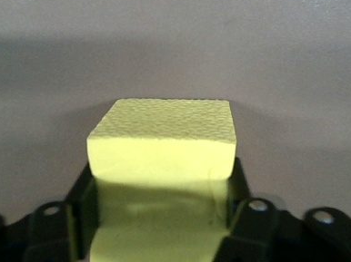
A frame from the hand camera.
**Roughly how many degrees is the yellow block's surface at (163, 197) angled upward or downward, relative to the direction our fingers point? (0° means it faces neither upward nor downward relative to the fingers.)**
0 degrees

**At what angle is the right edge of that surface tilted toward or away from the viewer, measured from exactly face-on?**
8 degrees toward

